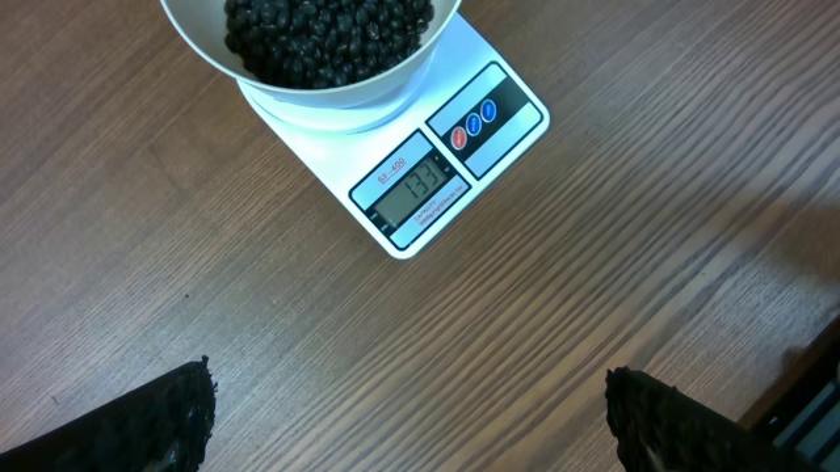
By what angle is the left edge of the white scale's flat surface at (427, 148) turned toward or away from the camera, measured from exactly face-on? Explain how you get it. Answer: Normal (right, down, forward): [0.09, 0.00, -1.00]
Result: 6° toward
